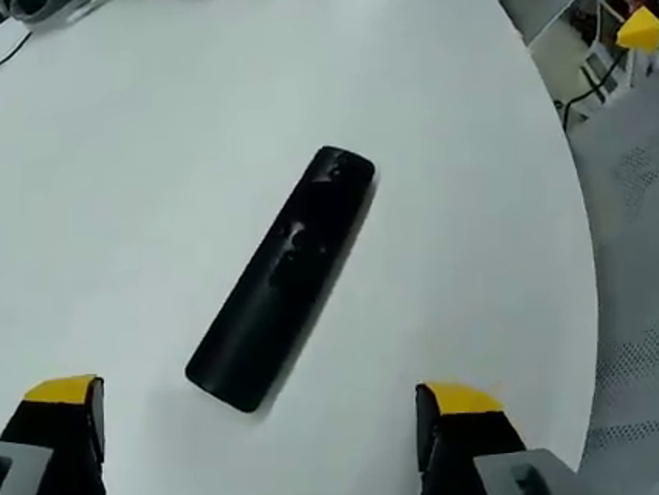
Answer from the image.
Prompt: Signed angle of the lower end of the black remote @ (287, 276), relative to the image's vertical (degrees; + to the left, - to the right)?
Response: 28

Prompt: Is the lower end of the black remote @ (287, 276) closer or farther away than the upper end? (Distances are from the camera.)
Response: closer

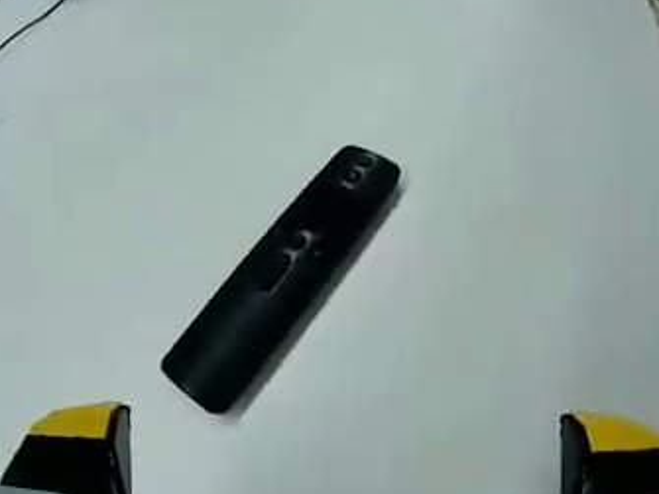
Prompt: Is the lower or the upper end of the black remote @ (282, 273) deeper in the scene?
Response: upper

